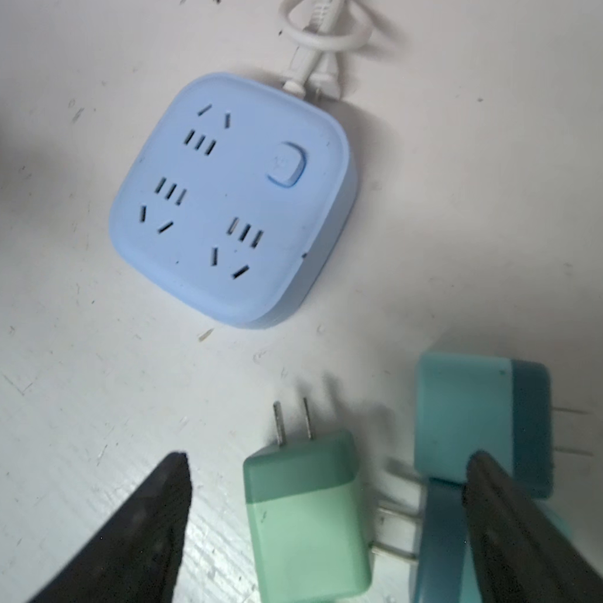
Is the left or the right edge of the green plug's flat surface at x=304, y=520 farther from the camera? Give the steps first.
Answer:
Normal (right, down, forward): x=-0.27, y=0.00, z=-0.96
Result: the left edge
